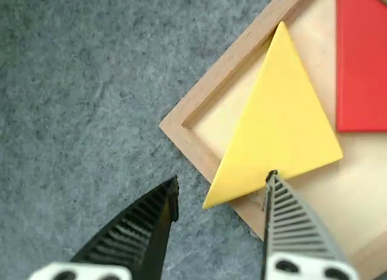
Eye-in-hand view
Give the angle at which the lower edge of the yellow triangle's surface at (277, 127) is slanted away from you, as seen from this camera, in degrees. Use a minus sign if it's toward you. -6
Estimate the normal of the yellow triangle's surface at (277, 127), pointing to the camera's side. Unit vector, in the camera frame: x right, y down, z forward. [-0.21, -0.06, -0.98]
